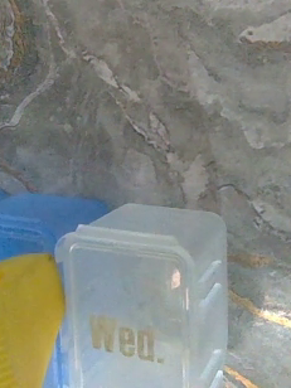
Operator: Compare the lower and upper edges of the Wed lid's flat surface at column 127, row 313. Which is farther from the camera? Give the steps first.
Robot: Normal (right, down, forward): (-0.35, 0.32, -0.88)
Result: Lower.
